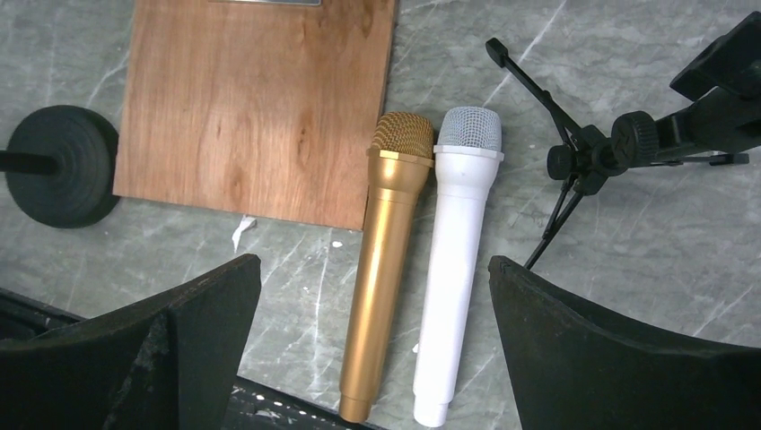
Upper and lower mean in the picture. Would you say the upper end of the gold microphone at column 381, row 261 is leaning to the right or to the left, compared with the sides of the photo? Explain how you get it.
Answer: Ends: upper column 408, row 113; lower column 351, row 422
Result: Right
